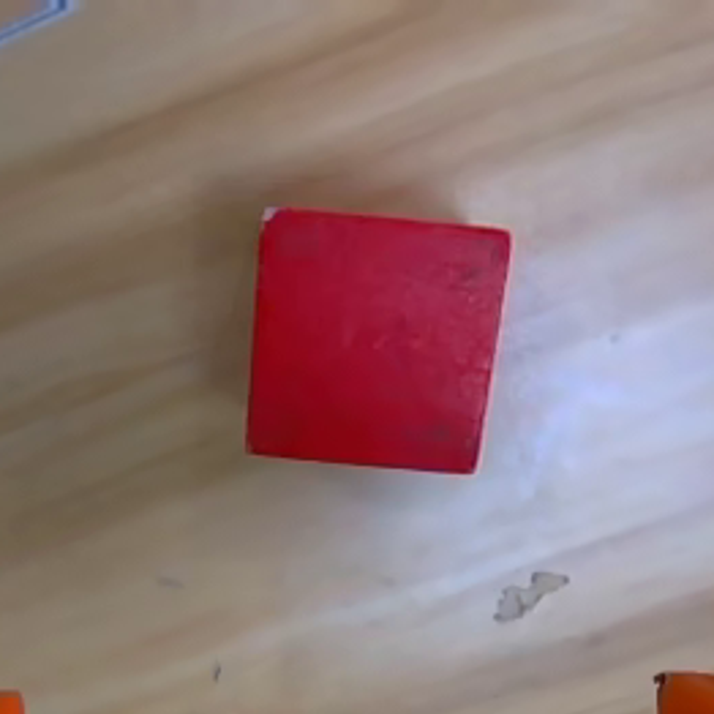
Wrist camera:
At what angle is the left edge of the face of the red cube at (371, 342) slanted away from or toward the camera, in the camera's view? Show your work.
Normal (right, down, forward): [0.04, 0.13, -0.99]
Result: 3° toward
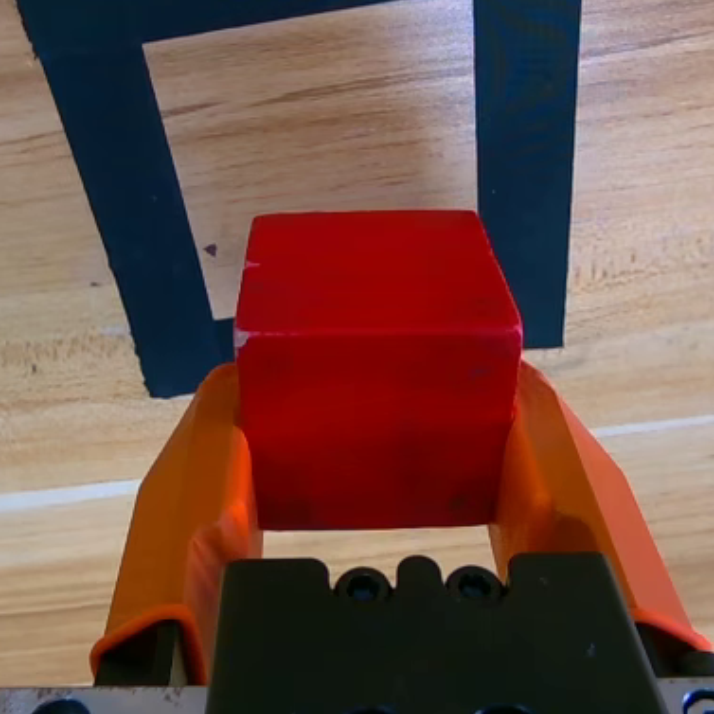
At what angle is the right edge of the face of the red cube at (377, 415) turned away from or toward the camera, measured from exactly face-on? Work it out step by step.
Normal (right, down, forward): [0.06, 0.54, -0.84]
Result: 6° away
